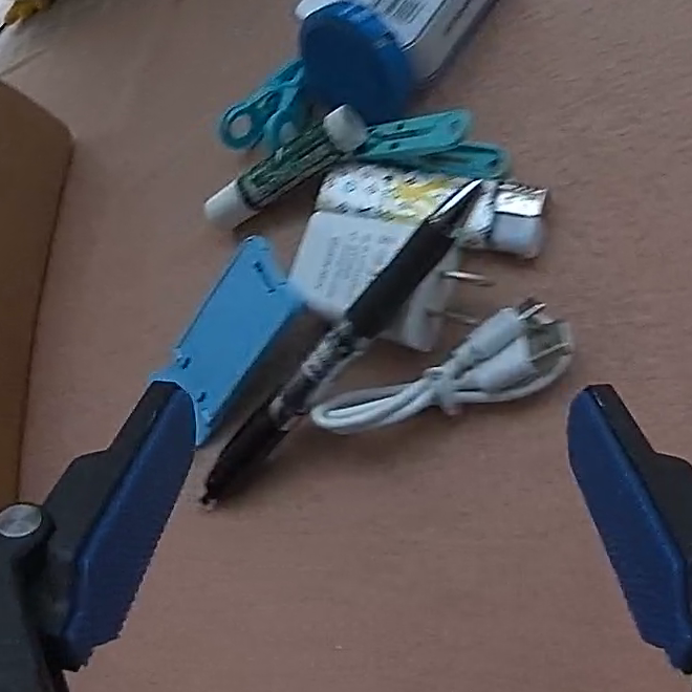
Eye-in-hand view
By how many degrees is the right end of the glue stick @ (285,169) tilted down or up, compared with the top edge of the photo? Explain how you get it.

Ends: right (362,119); left (209,221)
Result: 34° up

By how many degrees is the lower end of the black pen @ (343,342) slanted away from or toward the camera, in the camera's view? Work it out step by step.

Ends: lower (198,501); upper (486,179)
Axis, upper to lower (right, down, forward): [-0.61, 0.68, 0.42]
Result: 28° away

